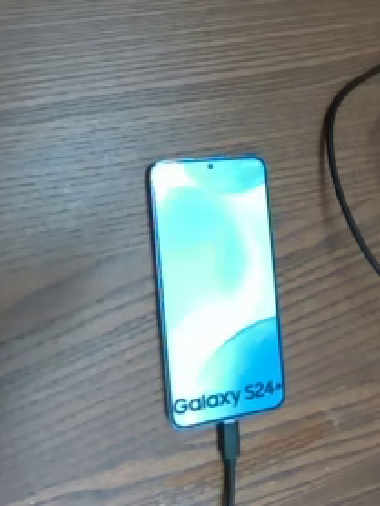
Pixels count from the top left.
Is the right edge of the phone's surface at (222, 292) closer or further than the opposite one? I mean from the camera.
Further.
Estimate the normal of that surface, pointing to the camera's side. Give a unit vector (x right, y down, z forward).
(0.30, 0.06, -0.95)
